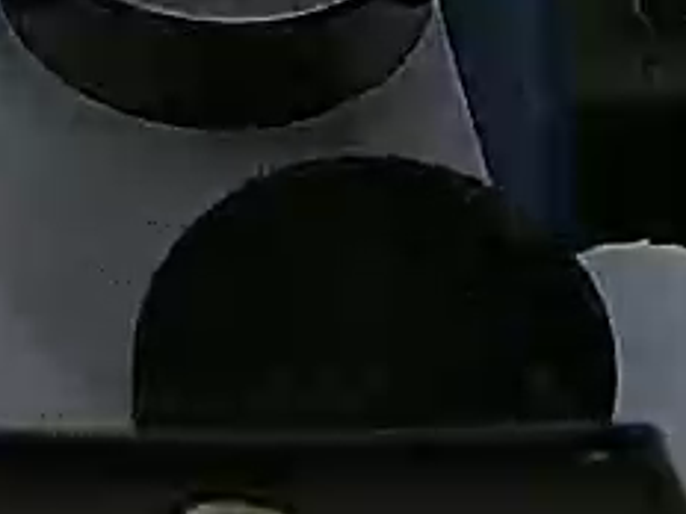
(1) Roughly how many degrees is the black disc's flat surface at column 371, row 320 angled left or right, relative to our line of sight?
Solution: 9 degrees right
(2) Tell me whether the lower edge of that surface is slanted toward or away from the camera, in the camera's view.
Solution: toward
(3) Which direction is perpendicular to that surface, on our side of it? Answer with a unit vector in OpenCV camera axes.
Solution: x=0.14, y=-0.31, z=-0.94
